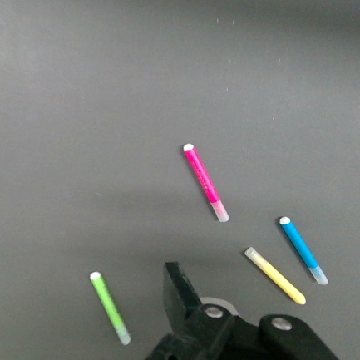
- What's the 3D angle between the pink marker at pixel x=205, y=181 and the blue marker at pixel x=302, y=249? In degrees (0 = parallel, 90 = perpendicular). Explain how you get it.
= Ends: upper x=187, y=143; lower x=225, y=221
Axis, lower to upper (right, down, forward): x=-0.41, y=-0.85, z=-0.32
Other ends: upper x=282, y=217; lower x=324, y=284
Other axis, lower to upper: x=-0.52, y=-0.79, z=-0.34
Result: 7°
